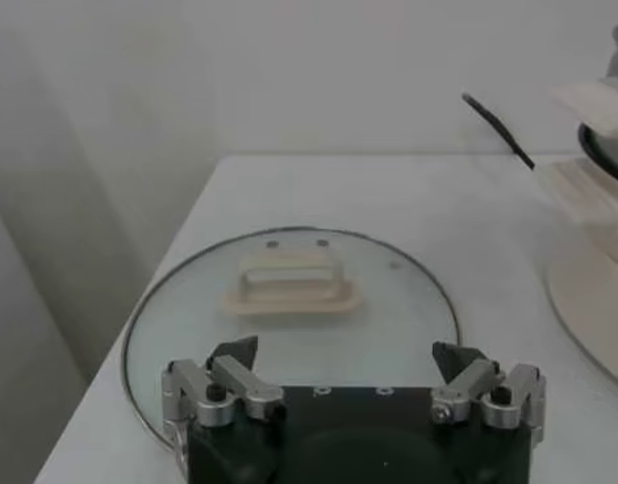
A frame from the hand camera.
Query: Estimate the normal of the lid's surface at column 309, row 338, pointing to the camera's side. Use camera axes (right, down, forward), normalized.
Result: x=-0.03, y=-0.80, z=-0.60
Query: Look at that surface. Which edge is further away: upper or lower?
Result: upper
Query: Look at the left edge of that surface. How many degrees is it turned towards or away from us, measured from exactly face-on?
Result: away by 2°
